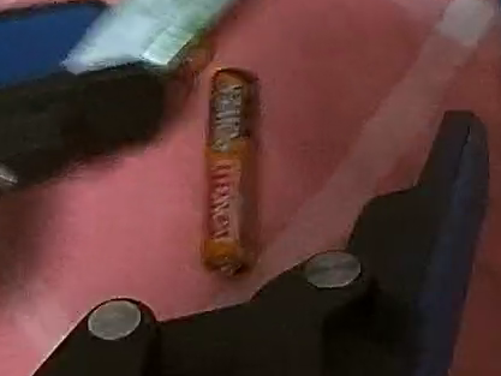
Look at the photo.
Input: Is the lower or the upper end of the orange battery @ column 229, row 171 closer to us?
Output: the lower end
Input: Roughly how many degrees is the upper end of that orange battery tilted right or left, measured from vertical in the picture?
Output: right by 3°
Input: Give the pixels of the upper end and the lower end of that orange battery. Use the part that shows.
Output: column 236, row 69 and column 226, row 274
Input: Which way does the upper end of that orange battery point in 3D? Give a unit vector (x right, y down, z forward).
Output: x=0.05, y=-0.92, z=0.40
